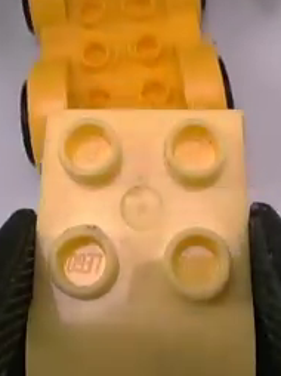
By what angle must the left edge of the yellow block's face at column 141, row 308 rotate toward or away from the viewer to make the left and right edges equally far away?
turn it toward the viewer by 2°
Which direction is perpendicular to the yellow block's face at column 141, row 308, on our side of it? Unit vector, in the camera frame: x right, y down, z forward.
x=-0.04, y=-0.16, z=-0.99
